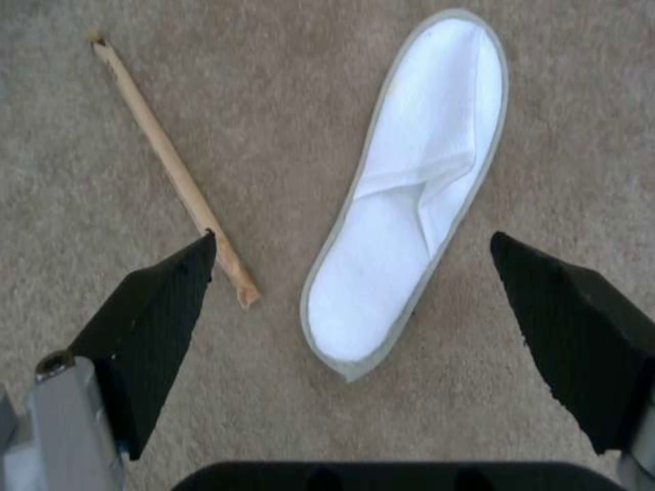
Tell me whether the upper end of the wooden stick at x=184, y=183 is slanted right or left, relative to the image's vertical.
Left
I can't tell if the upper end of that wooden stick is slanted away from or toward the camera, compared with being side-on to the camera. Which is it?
Away from the camera
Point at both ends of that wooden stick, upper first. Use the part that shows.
x=94, y=32 and x=254, y=302
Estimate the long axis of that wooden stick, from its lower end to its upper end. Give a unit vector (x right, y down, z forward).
(-0.64, -0.76, 0.11)
